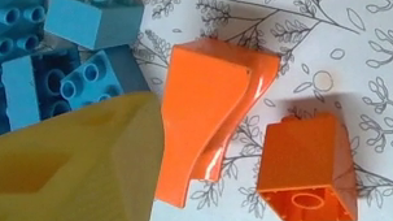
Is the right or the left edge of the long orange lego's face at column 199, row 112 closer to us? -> the right edge
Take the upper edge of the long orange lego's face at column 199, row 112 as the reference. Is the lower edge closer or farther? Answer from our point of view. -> farther
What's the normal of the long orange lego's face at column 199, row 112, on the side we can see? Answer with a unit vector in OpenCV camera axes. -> x=-0.51, y=0.22, z=-0.83
